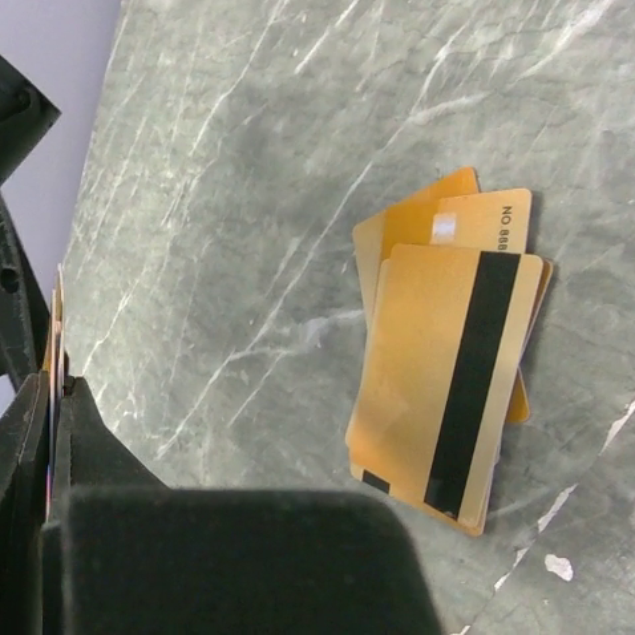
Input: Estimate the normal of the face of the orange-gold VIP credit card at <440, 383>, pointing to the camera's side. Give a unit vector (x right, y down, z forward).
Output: [-0.75, -0.08, -0.66]
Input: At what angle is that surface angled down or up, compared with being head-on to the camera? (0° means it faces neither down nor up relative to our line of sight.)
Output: Up by 2 degrees
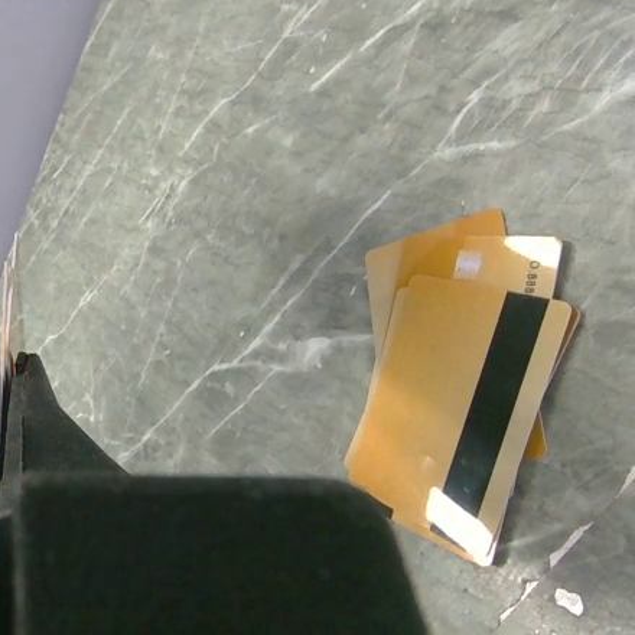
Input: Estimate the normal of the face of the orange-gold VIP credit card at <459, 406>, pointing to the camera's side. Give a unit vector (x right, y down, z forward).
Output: [-0.66, -0.16, -0.74]
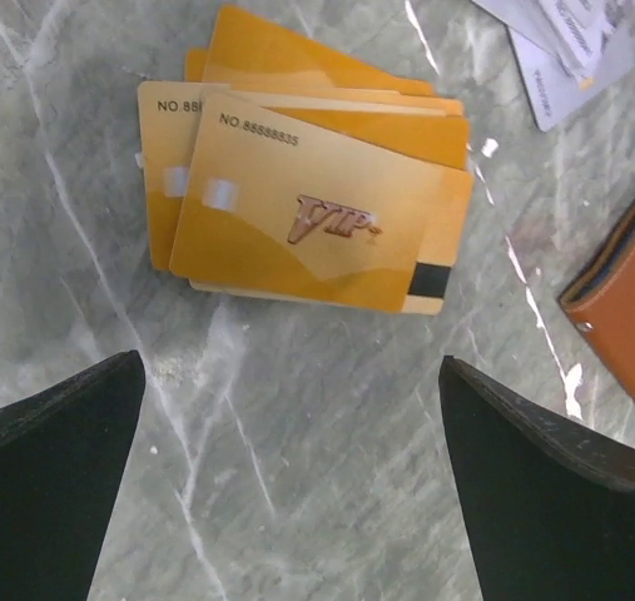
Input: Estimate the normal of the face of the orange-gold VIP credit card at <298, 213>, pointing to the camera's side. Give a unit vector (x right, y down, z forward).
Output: [0.41, 0.27, -0.87]
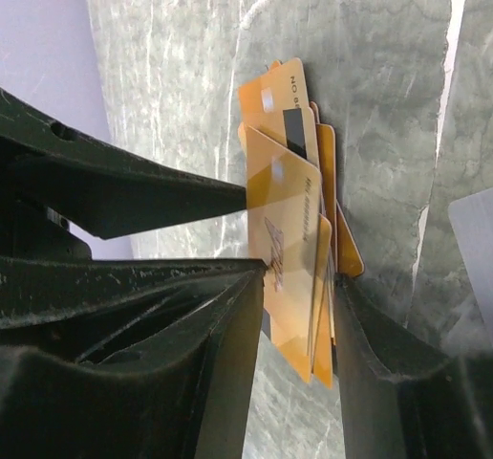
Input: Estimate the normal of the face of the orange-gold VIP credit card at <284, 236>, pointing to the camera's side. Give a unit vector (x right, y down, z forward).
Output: [-0.88, 0.22, -0.43]
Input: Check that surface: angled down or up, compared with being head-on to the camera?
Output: Down
